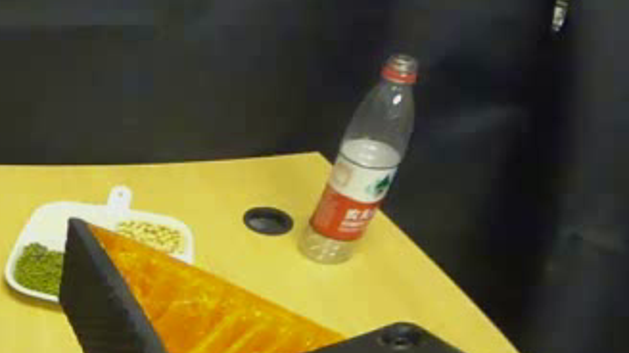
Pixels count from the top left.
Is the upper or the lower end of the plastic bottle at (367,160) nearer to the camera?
the upper end
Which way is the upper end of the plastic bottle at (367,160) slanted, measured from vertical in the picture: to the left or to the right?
to the right
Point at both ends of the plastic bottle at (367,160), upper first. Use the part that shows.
(405,55) and (318,262)
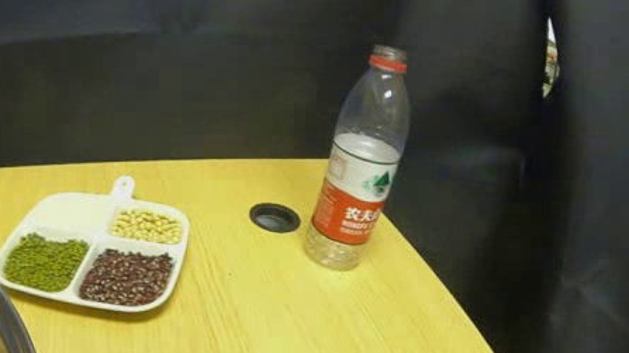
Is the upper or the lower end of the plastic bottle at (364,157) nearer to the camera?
the upper end
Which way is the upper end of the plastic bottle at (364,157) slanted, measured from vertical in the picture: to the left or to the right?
to the right
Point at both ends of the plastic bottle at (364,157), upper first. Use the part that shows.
(388,46) and (327,267)
